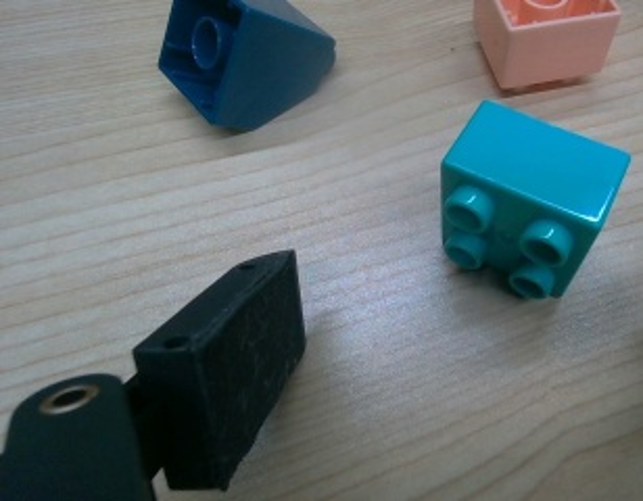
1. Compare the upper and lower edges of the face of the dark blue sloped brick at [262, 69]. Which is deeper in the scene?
lower
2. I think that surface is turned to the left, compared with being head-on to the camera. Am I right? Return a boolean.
false
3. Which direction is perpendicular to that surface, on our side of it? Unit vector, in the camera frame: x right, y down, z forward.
[0.54, 0.67, -0.51]
